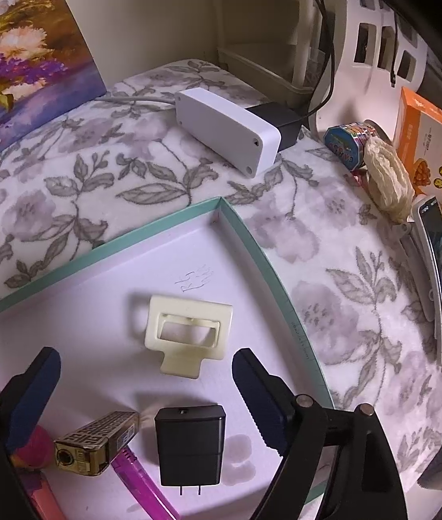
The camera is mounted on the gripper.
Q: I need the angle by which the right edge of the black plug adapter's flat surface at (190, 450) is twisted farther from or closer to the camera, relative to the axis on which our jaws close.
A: closer to the camera by 11°
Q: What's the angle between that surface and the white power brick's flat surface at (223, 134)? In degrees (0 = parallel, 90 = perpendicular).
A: 81°
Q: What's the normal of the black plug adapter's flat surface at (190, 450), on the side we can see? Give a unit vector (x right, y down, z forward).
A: (0.11, -0.32, -0.94)
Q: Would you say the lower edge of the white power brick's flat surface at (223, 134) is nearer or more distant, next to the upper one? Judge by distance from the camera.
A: more distant
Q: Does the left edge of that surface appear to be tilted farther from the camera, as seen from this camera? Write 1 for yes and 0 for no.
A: 1
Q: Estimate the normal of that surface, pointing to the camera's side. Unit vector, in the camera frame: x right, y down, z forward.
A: (-0.74, 0.51, -0.43)
